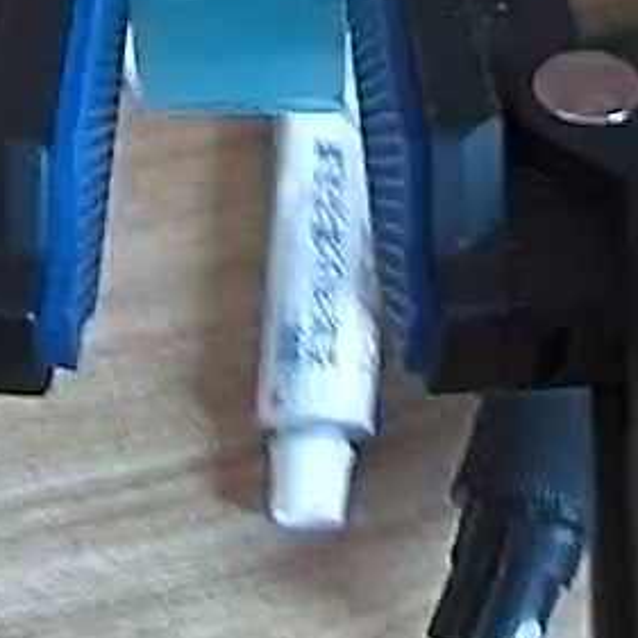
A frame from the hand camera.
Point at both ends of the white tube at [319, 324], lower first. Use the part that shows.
[316, 530] and [321, 116]
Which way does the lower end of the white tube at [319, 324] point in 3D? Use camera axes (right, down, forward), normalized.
[0.00, 0.95, -0.31]
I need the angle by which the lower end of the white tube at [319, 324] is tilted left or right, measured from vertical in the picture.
1° left
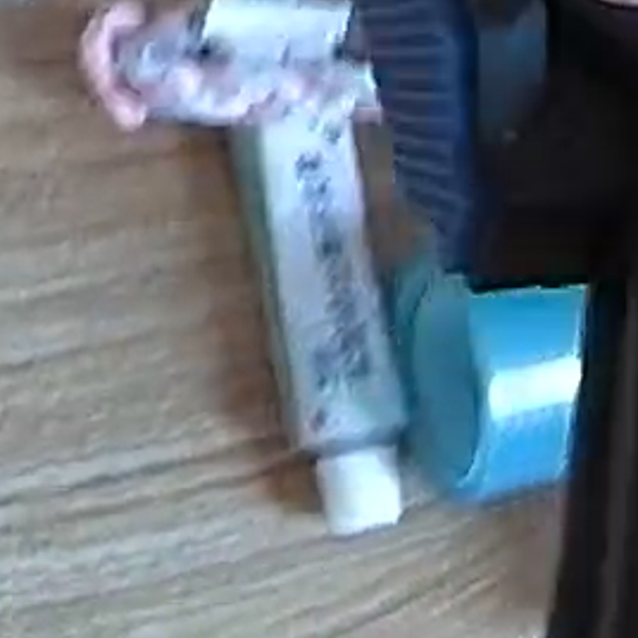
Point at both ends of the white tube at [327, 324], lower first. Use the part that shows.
[371, 530] and [283, 115]
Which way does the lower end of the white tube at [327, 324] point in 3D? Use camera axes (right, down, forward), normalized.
[0.20, 0.96, -0.21]
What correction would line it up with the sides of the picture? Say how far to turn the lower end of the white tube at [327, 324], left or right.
Turn it 12° left
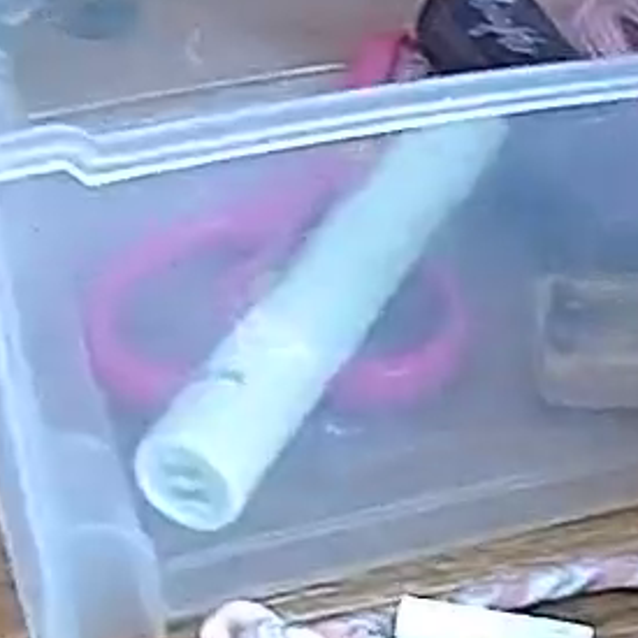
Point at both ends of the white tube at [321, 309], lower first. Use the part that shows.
[168, 520] and [481, 103]
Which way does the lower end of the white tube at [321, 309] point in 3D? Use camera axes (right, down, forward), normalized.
[-0.55, 0.74, 0.38]
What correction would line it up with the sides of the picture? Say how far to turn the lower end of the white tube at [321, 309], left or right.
Turn it 37° right
